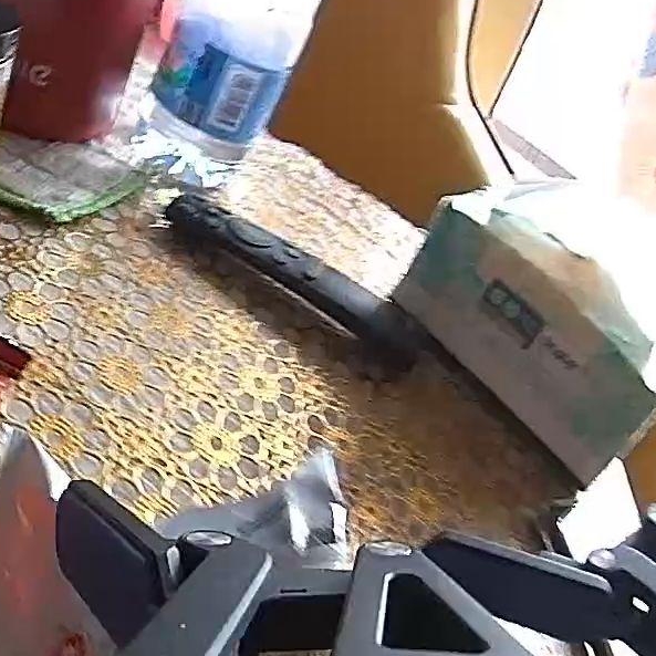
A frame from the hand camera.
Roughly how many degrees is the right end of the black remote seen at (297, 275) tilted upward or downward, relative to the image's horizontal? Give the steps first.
Ends: right (421, 351); left (168, 202)
Result: Down by 31 degrees.
